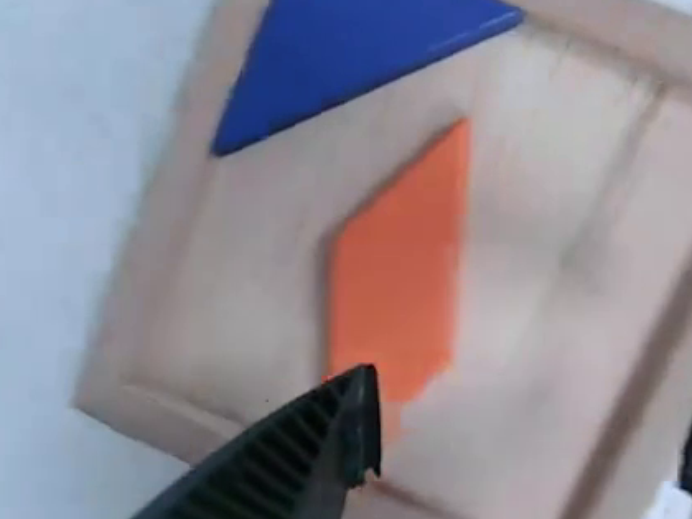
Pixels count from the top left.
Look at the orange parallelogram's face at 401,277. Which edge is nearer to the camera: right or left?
the right edge
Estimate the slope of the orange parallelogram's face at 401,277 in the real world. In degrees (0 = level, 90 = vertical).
1 degree
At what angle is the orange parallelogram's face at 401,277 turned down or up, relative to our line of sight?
9 degrees down
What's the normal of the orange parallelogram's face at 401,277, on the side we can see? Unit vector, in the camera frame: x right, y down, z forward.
(-0.23, 0.13, -0.97)
